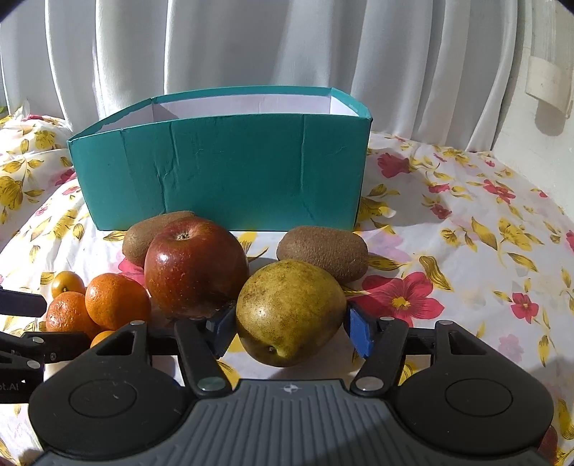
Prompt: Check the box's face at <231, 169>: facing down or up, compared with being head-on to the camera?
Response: Down.

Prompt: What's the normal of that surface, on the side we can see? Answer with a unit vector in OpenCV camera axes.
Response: [0.00, 0.62, -0.78]

